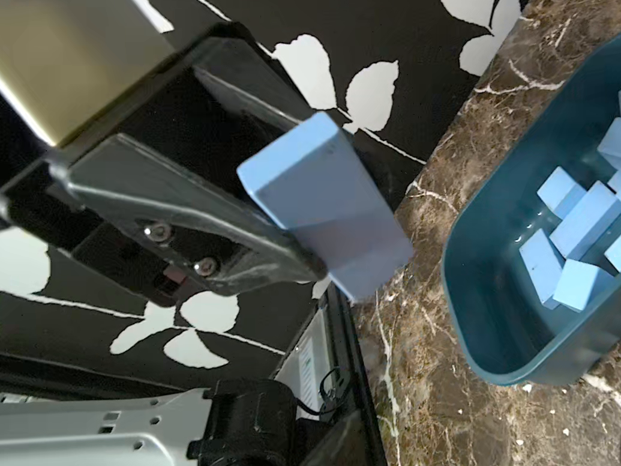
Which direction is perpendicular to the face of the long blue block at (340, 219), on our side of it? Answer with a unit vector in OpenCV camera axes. (0.17, 0.54, -0.82)
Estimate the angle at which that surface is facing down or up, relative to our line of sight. 32° down
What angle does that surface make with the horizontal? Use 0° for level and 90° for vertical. 81°
